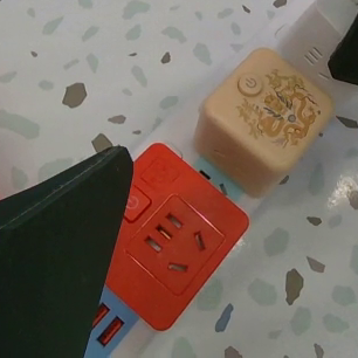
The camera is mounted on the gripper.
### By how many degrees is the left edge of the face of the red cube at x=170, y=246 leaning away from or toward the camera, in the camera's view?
2 deg toward

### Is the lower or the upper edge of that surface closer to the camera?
Lower

